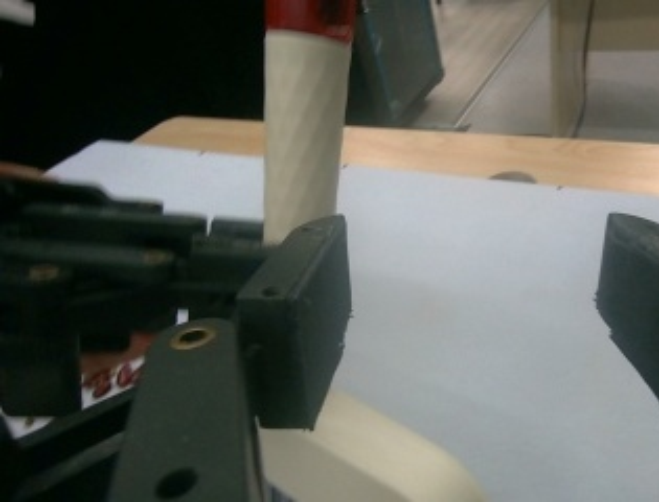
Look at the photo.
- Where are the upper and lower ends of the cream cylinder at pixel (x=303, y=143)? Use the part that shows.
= (x=314, y=35) and (x=293, y=244)
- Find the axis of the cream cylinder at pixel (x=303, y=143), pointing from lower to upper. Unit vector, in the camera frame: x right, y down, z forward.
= [0.11, -0.95, -0.30]
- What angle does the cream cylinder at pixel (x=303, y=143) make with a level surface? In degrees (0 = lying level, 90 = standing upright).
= 56 deg.
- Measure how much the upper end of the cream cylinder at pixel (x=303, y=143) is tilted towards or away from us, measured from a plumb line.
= 18 deg away.
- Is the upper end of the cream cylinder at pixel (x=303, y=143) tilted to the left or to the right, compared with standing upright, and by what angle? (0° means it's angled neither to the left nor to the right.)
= 30 deg right.
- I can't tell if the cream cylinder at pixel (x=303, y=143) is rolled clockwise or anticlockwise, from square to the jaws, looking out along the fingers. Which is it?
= Clockwise.
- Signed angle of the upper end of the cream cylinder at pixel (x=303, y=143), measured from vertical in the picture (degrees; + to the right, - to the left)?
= 6
